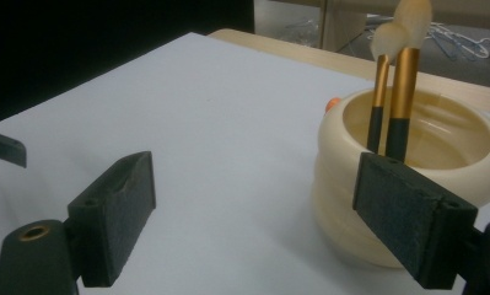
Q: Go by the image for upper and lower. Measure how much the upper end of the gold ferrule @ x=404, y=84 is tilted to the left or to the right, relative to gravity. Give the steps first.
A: Ends: upper x=409, y=48; lower x=399, y=117
Axis, lower to upper (right, down, forward): [0.05, -0.98, -0.17]
Up: [-0.07, -0.72, -0.69]
Result: to the left by 13 degrees
